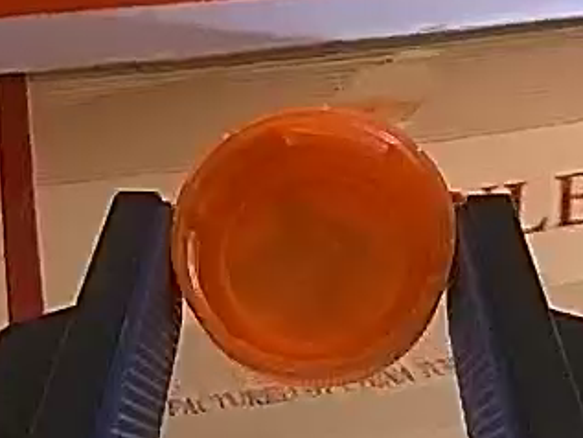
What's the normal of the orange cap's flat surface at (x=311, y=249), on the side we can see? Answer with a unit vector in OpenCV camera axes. x=0.10, y=-0.11, z=-0.99
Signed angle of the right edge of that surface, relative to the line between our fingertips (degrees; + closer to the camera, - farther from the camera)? -6
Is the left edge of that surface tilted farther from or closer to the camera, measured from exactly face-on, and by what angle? 7° closer
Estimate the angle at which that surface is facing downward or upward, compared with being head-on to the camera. 5° up
